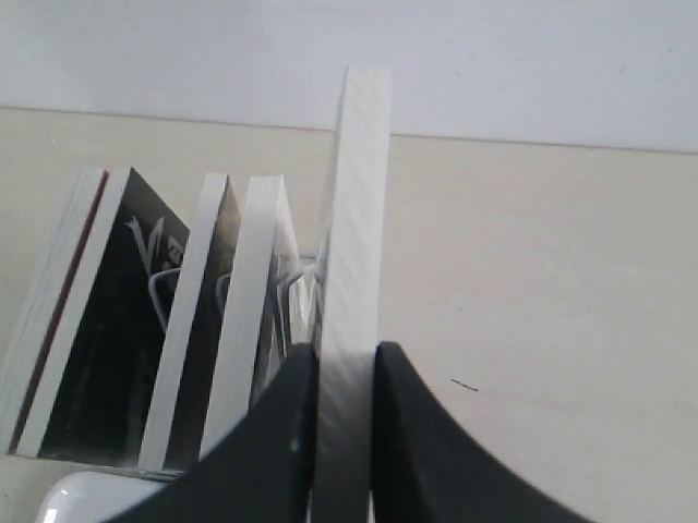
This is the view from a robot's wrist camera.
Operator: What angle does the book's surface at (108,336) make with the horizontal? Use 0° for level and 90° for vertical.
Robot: 86°
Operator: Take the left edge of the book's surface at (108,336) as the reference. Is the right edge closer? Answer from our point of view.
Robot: no
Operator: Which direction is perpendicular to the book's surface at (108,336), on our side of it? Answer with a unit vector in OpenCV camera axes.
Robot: (0.98, 0.06, -0.18)
